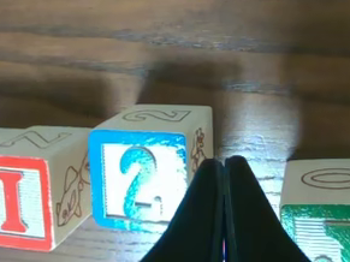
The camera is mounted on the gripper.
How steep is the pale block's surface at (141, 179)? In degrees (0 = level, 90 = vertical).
1°.
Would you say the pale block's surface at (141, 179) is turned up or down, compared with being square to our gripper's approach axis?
Up.
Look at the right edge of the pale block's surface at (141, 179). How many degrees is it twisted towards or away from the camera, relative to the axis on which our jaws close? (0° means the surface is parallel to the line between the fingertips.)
Towards the camera by 12°.
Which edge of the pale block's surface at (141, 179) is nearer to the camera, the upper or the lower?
The upper edge.
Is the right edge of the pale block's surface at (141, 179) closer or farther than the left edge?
Closer.
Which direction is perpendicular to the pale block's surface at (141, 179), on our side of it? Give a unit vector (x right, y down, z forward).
(-0.32, 0.29, -0.90)
